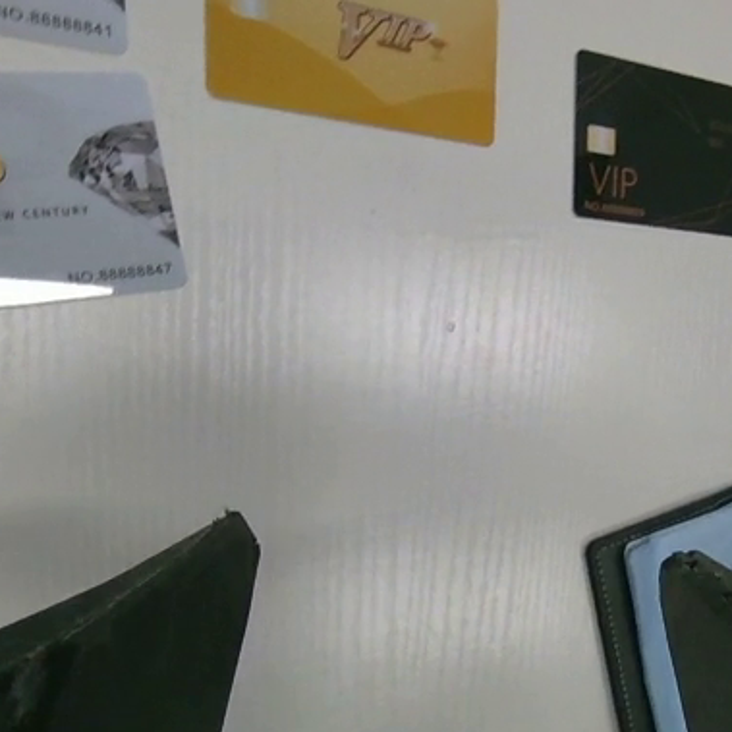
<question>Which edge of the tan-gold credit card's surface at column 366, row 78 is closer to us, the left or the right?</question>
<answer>left</answer>
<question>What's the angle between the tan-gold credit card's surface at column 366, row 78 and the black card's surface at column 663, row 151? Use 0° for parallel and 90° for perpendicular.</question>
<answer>0 degrees</answer>
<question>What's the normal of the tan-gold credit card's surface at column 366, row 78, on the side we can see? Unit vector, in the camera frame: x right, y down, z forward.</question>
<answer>[0.30, -0.02, -0.95]</answer>
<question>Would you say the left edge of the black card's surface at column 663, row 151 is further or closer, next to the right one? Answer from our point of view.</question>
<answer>closer</answer>
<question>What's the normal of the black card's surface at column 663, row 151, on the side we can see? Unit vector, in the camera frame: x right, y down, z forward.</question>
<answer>[0.30, -0.02, -0.95]</answer>
